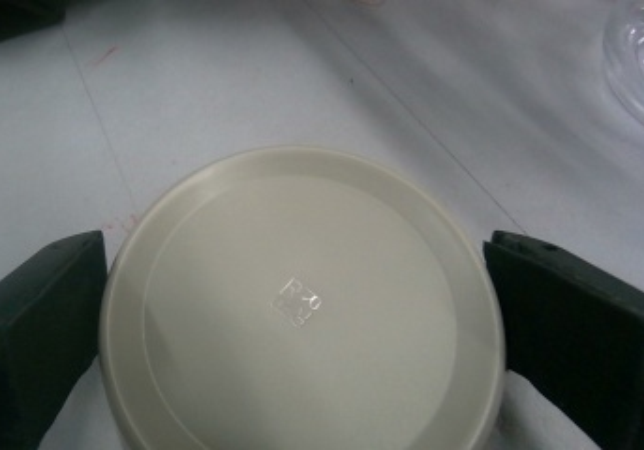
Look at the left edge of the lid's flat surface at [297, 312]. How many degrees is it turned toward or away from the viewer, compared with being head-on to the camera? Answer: 4 deg toward the viewer.
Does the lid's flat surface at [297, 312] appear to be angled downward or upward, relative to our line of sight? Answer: Upward.
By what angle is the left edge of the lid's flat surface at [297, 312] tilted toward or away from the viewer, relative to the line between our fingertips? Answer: 2 deg away from the viewer.
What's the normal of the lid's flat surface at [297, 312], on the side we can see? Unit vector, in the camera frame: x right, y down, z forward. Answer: (0.11, -0.49, -0.87)
